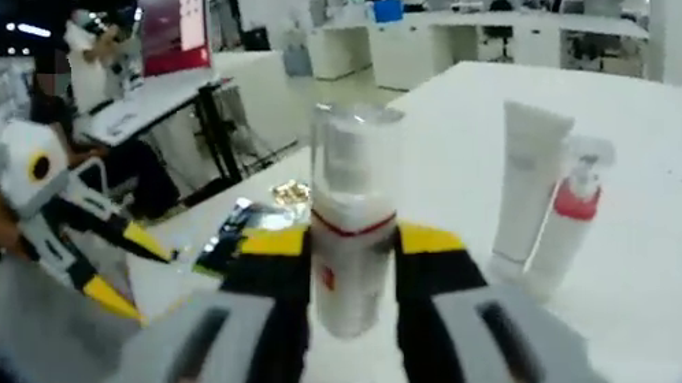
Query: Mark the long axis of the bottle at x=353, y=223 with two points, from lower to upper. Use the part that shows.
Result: x=345, y=338 and x=359, y=105
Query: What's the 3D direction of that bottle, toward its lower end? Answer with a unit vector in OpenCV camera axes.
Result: (-0.03, 0.88, 0.47)
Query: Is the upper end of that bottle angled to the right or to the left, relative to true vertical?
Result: to the right
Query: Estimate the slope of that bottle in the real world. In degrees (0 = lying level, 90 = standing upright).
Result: 75 degrees
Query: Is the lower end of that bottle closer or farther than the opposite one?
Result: farther
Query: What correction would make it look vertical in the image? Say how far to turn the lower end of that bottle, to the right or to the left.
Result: turn it 3 degrees to the right
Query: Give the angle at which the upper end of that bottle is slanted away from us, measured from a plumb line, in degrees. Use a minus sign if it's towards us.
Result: 7
